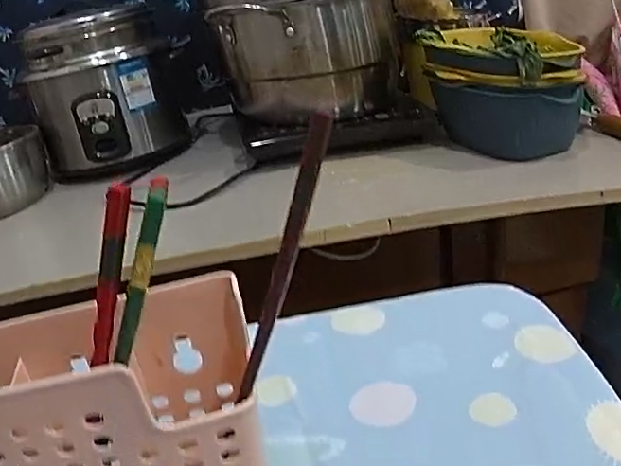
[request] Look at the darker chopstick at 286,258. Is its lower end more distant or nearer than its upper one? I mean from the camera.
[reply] More distant.
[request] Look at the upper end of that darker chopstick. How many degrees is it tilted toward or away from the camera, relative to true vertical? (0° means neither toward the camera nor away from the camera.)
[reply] Toward the camera by 4°.
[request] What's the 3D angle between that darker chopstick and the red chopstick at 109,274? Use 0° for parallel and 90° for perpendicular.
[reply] 2°.
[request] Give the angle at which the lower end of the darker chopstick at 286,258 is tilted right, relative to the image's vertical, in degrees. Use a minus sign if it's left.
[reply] -16
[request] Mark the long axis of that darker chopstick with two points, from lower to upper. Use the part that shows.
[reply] 240,404 and 323,111
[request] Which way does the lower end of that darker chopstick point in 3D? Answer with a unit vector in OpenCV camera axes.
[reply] [-0.27, 0.87, 0.41]
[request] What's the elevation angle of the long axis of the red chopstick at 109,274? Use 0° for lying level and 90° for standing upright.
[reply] 67°.
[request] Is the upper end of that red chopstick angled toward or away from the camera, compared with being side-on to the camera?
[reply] Toward the camera.
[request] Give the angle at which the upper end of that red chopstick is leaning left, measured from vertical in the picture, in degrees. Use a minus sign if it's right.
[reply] -6
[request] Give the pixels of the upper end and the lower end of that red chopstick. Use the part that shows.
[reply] 119,182 and 99,366
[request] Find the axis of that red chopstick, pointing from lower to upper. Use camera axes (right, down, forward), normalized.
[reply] [0.27, -0.88, -0.38]
